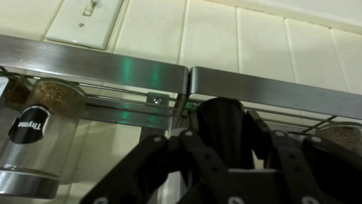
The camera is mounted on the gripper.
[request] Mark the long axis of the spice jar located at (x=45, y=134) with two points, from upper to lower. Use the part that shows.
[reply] (x=65, y=80) and (x=21, y=197)
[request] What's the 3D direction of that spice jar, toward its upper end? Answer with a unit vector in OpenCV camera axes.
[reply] x=0.03, y=-0.86, z=0.51
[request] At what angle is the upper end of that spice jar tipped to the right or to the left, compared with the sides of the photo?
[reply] Right by 21°
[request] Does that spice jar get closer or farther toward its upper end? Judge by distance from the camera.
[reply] Farther
